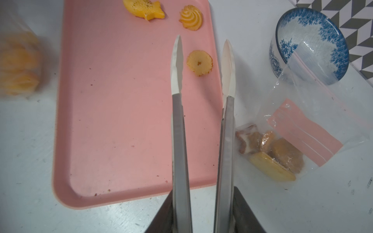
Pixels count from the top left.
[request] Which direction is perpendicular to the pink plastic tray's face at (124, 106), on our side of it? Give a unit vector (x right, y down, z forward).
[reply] [0.07, -0.25, -0.97]
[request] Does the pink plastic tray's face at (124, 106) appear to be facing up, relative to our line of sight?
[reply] yes
